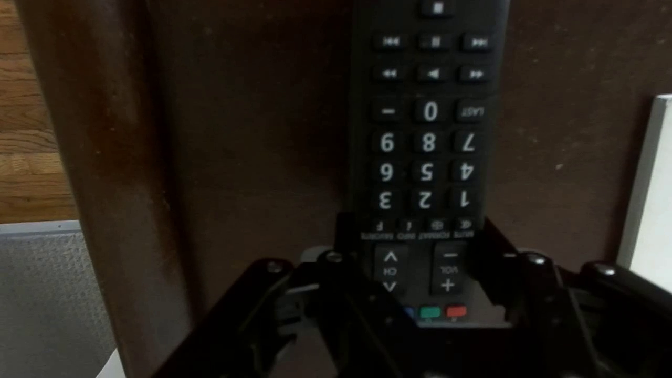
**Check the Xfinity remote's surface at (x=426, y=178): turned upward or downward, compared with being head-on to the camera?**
downward

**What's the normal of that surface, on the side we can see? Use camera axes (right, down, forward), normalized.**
(0.02, 0.23, -0.97)

